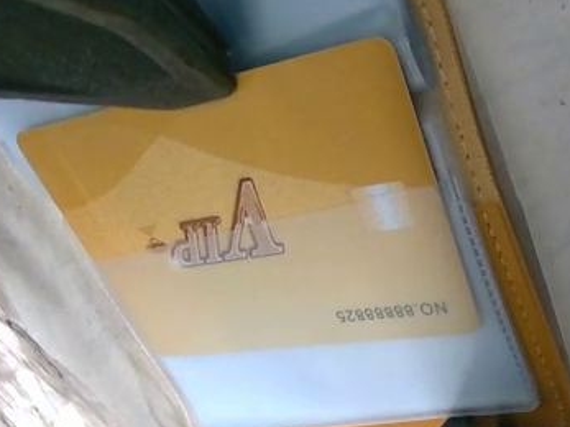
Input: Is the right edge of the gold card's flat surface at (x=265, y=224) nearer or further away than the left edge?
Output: Nearer
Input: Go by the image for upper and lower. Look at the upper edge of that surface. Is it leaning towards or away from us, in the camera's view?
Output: Towards us
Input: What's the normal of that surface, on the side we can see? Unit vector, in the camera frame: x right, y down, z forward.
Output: (-0.47, 0.42, -0.78)
